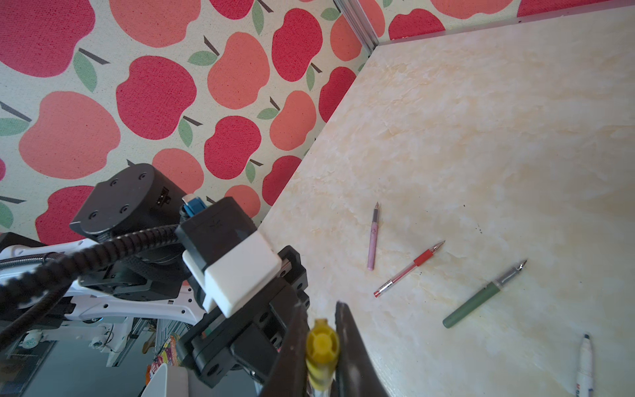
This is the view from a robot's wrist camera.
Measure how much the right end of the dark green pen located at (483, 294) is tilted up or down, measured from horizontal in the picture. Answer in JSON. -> {"direction": "up", "degrees": 38}
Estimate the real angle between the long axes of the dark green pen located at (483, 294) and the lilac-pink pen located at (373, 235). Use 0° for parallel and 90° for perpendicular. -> 47°
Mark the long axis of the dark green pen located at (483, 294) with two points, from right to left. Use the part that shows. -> (527, 260) and (444, 326)
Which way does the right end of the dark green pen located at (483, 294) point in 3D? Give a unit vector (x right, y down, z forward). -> (0.69, -0.69, -0.23)
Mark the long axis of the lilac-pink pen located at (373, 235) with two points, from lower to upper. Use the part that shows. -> (370, 270) and (377, 202)
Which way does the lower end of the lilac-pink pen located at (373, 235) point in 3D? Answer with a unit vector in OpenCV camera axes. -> (-0.21, 0.91, -0.37)
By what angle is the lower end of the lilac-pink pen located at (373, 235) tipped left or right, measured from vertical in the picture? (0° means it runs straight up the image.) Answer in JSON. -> {"direction": "left", "degrees": 6}
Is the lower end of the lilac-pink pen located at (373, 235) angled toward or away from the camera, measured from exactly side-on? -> toward
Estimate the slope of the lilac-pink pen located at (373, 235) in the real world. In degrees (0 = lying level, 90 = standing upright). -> 1°
